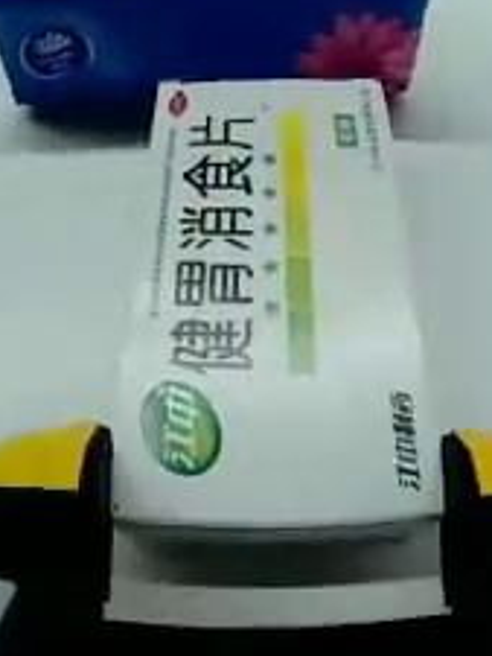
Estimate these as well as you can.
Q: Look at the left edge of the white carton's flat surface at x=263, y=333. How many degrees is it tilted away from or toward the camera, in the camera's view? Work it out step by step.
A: Normal (right, down, forward): (-0.04, -0.43, -0.90)
Result: Away by 1°.
